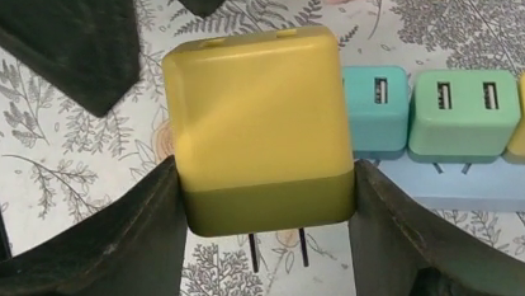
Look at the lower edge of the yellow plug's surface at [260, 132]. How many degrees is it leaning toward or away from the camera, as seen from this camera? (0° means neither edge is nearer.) away from the camera by 16°
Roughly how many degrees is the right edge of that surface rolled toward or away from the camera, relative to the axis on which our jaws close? 0°
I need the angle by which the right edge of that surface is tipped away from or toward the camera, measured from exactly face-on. toward the camera by 1°
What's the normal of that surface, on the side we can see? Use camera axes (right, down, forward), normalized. x=-0.02, y=0.30, z=-0.95
